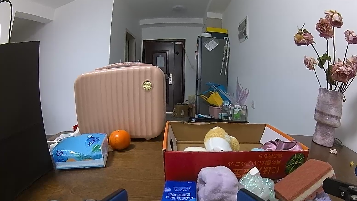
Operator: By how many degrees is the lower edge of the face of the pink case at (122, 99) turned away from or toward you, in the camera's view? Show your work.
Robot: Normal (right, down, forward): x=0.03, y=0.11, z=-0.99
Result: 6° away from me
